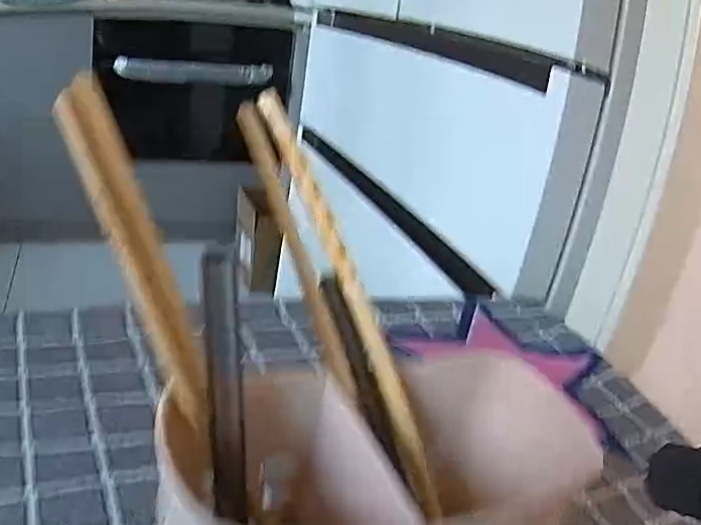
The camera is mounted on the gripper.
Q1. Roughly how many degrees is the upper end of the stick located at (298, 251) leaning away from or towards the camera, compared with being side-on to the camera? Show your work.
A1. Ends: upper (241, 104); lower (348, 401)
Axis, lower to upper (right, down, forward): (-0.33, -0.95, 0.00)
Result: 3 degrees away

